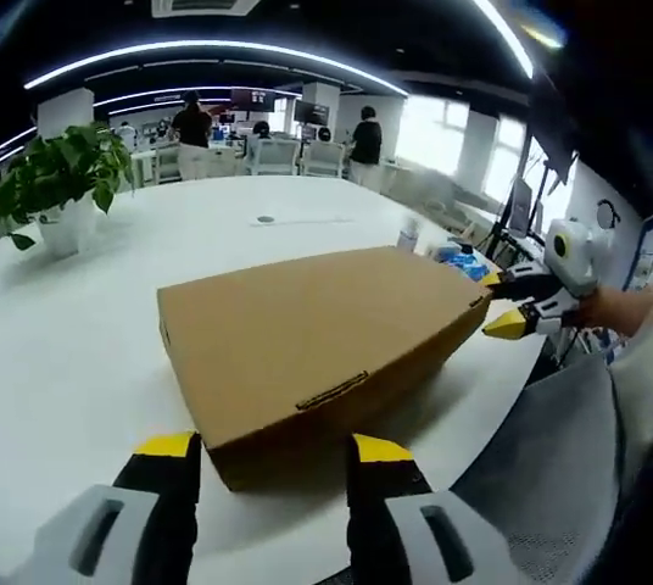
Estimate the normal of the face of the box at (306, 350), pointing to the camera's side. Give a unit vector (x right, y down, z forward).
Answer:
(0.10, -0.87, -0.49)
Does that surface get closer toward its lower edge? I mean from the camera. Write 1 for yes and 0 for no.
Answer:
1
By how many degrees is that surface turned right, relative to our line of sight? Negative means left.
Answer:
6
